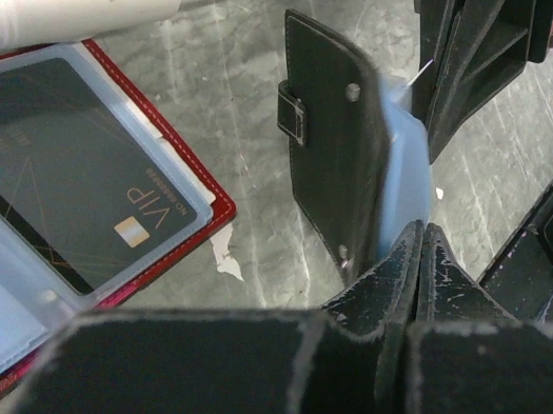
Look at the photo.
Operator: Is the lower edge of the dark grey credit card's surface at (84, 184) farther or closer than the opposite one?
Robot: closer
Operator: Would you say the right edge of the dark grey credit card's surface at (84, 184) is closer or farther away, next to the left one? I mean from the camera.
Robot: farther away
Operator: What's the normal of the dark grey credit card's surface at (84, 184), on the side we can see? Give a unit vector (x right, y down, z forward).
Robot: [0.48, -0.28, -0.83]
